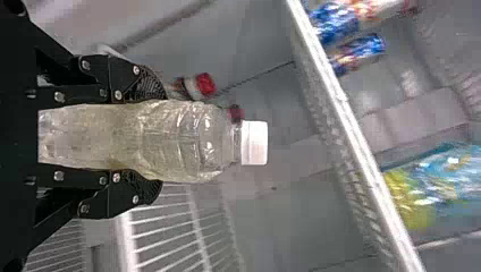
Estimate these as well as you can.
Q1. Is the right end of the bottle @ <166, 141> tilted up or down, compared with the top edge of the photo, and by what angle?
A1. 3° down

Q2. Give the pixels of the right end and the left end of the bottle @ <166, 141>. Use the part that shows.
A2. <266, 145> and <37, 135>

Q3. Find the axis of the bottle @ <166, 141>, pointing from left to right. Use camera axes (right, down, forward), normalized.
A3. (0.97, 0.05, 0.25)

